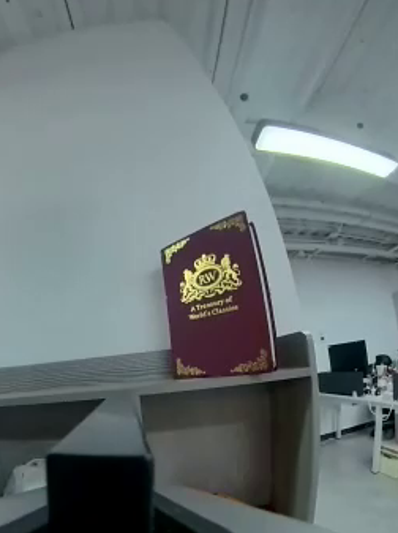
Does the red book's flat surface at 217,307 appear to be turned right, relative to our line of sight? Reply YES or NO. NO
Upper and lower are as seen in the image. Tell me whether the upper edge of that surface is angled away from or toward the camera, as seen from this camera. away
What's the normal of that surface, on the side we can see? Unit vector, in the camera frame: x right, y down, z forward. (-0.52, -0.27, -0.81)
